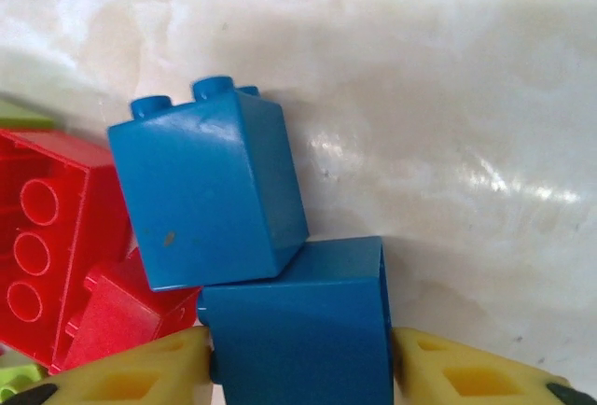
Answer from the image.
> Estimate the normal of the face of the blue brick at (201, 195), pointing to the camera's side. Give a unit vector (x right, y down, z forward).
x=-0.17, y=0.20, z=-0.96
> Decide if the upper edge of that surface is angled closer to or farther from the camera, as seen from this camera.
closer
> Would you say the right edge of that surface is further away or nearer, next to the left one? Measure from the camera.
nearer
